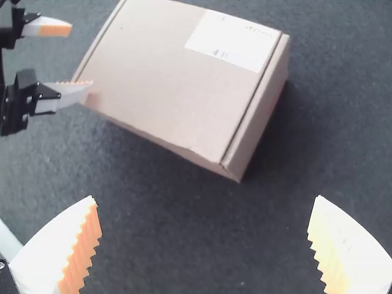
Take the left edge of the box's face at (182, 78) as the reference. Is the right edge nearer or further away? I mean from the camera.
Nearer.

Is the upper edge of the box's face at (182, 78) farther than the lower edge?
Yes.

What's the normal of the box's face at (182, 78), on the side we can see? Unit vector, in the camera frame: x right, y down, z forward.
[-0.30, -0.20, -0.93]

